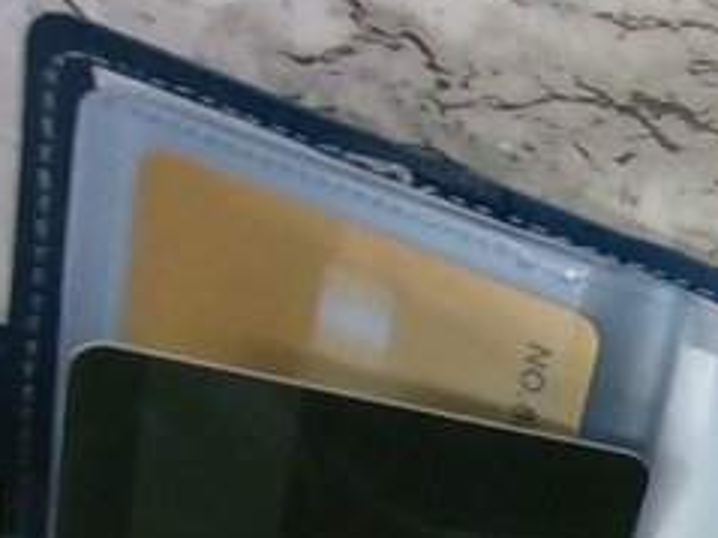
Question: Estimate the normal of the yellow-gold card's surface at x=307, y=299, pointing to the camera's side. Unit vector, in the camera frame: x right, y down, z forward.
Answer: (-0.47, -0.08, -0.88)

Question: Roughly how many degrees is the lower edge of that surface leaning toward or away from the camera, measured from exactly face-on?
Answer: toward the camera by 4°

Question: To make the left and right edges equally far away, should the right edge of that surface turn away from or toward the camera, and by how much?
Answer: turn it away from the camera by 30°

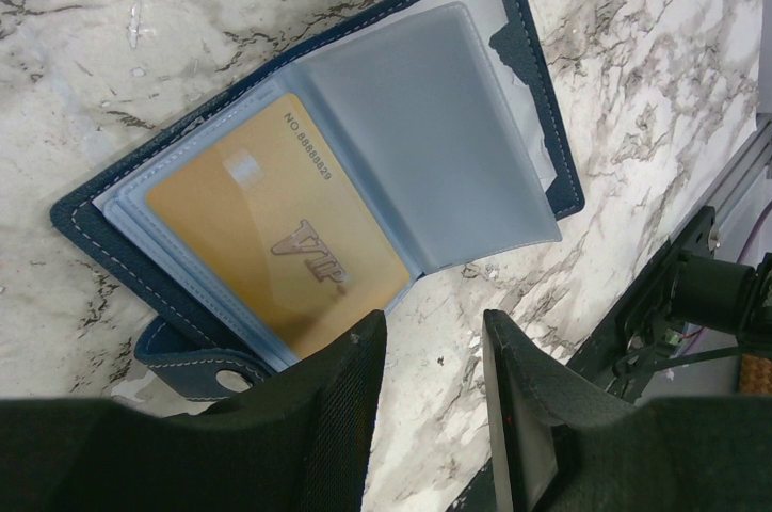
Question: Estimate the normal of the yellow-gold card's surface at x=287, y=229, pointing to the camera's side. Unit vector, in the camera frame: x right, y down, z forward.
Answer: (0.59, 0.19, -0.78)

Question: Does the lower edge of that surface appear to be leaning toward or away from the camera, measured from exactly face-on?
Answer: away from the camera

